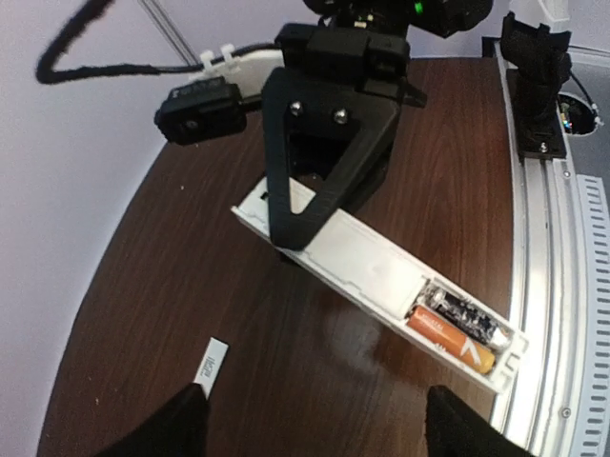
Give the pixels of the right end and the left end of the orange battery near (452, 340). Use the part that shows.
(492, 367) and (411, 313)
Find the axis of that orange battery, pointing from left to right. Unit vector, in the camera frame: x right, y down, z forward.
[0.79, 0.53, -0.31]
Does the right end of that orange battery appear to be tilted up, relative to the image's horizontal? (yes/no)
no
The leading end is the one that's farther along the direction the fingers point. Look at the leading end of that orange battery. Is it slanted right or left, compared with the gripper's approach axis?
left
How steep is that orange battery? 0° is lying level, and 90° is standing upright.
18°
